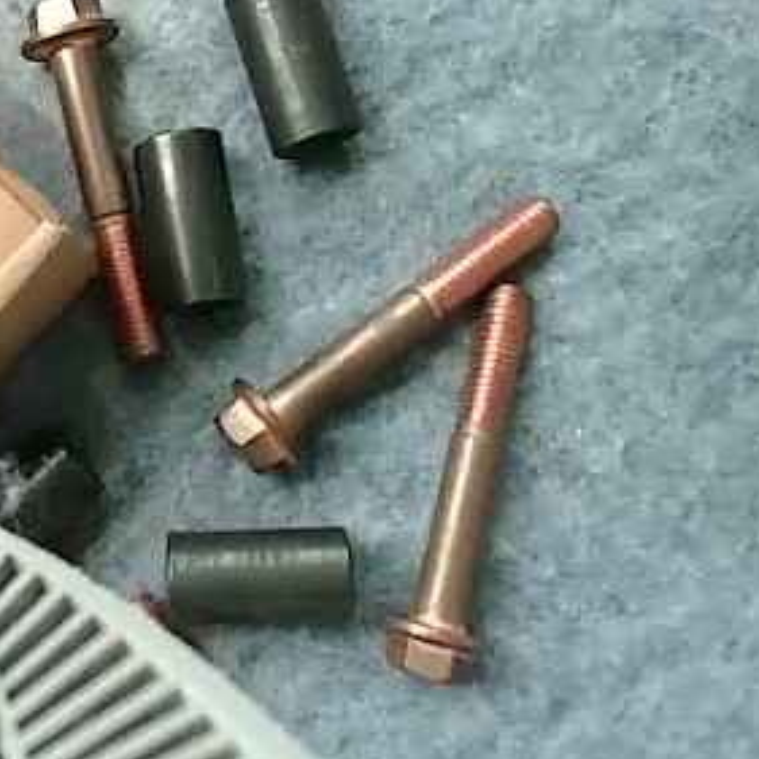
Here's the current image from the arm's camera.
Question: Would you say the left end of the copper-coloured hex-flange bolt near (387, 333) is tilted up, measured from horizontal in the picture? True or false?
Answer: false

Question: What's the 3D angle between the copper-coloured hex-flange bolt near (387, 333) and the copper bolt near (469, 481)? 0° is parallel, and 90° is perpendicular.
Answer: 38 deg

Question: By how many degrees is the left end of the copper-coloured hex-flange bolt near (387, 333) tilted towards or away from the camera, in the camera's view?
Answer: towards by 14 deg

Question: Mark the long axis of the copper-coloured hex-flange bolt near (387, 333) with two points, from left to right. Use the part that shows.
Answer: (236, 450) and (552, 207)

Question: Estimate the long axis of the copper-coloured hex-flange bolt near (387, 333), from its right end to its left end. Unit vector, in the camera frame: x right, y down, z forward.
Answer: (-0.76, 0.62, -0.21)

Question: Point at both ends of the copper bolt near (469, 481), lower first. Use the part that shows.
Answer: (427, 680) and (511, 284)

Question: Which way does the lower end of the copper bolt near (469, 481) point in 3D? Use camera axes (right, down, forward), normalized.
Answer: (-0.21, 0.96, -0.16)

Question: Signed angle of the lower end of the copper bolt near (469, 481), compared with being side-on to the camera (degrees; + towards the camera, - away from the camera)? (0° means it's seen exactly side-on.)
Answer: 6

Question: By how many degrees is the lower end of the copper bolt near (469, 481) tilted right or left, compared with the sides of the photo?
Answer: left by 12 deg

